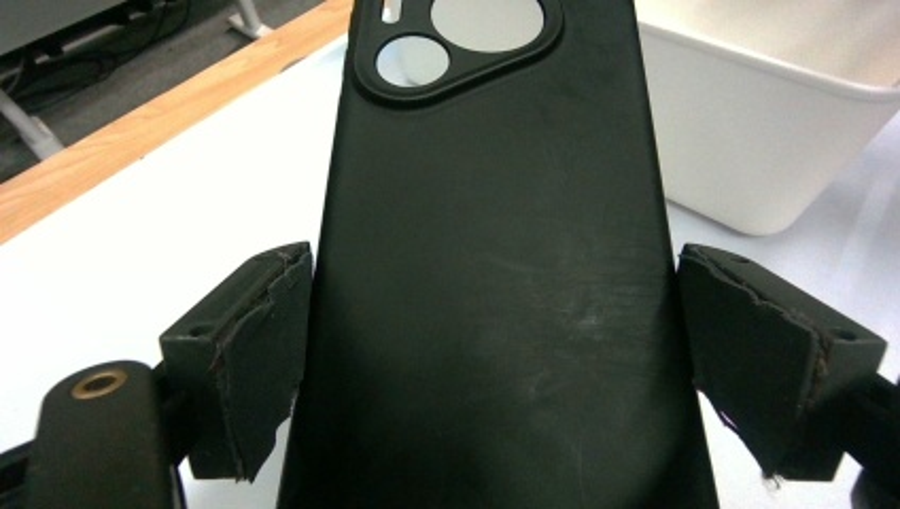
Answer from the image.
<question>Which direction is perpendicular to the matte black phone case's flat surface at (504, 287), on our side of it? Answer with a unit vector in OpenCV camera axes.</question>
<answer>[0.03, -0.34, -0.94]</answer>
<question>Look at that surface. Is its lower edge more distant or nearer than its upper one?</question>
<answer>Nearer.</answer>
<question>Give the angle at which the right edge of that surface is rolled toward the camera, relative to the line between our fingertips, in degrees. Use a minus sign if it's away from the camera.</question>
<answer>-2</answer>
